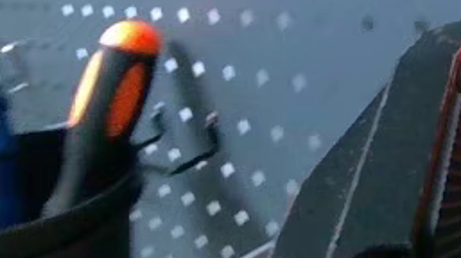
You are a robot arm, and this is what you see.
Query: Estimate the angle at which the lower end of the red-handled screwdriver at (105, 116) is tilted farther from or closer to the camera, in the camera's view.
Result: farther from the camera by 8°
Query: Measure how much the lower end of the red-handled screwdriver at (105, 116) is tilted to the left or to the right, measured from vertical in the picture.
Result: to the left by 17°
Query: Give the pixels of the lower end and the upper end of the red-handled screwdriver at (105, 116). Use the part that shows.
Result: (74, 219) and (135, 20)
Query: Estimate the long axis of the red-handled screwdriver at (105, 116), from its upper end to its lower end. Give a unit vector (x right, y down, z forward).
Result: x=-0.22, y=0.97, z=0.12
